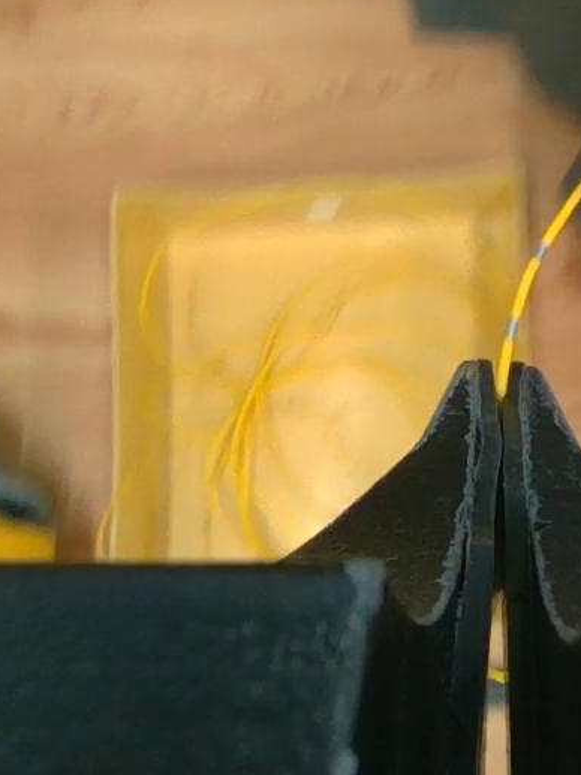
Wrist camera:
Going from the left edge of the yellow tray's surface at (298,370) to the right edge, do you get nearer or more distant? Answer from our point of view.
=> nearer
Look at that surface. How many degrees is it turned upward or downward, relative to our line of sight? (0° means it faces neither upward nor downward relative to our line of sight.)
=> up by 9 degrees
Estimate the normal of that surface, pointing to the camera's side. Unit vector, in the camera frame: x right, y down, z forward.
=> (-0.16, -0.14, -0.98)
